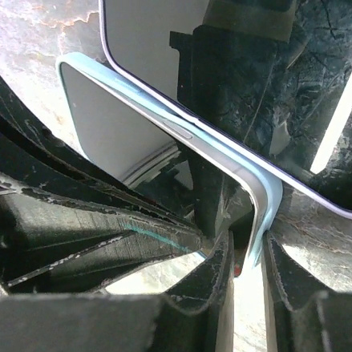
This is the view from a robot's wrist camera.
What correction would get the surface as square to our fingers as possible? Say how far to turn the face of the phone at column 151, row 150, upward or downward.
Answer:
turn it 14 deg downward
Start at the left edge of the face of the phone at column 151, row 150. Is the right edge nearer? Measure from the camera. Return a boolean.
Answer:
true
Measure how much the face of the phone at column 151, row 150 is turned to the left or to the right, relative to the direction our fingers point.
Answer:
38 deg to the left
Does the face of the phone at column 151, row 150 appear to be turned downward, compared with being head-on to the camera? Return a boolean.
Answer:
true
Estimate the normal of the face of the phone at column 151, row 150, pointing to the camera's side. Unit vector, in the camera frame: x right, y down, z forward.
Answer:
[-0.74, 0.43, -0.51]
